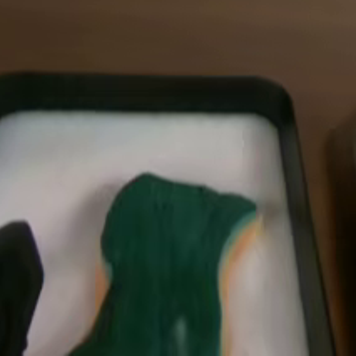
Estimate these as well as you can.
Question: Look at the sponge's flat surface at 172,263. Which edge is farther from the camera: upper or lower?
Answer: upper

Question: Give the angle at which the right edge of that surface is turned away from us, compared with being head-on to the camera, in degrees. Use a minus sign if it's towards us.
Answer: -6

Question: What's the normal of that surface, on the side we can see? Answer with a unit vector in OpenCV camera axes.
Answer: x=-0.08, y=-0.65, z=-0.75

